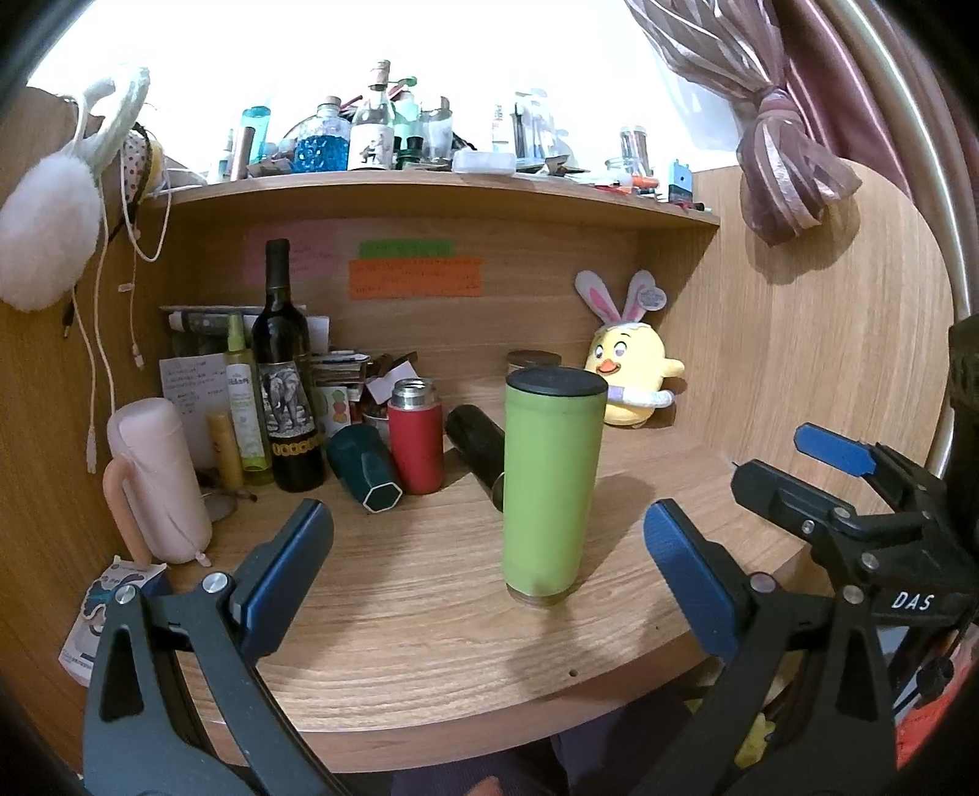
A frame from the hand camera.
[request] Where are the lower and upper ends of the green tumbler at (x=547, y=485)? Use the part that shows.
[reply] (x=535, y=603) and (x=554, y=366)
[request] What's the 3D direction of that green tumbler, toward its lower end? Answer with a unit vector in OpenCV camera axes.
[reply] [0.00, 0.95, 0.31]
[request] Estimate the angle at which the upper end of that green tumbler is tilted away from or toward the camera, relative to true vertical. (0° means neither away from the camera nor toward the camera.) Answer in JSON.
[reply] {"direction": "none", "degrees": 0}
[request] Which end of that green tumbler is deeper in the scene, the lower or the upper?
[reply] lower
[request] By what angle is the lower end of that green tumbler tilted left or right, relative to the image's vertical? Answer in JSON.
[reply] {"direction": "left", "degrees": 5}
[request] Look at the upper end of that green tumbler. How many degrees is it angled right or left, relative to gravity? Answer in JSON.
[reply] {"direction": "left", "degrees": 1}
